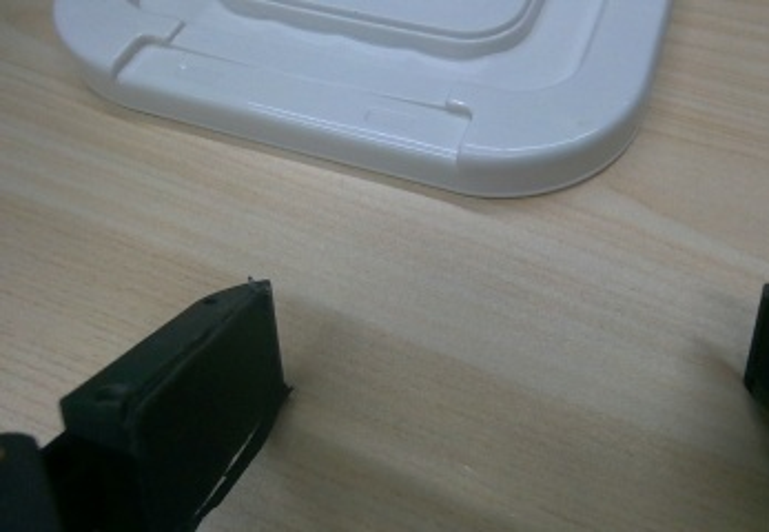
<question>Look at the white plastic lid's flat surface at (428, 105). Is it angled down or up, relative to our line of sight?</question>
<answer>up</answer>
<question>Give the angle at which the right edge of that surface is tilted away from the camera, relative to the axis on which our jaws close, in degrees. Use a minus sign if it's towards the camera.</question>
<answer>-2</answer>
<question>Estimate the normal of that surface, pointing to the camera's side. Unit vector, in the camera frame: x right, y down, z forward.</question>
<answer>[-0.18, -0.47, -0.86]</answer>
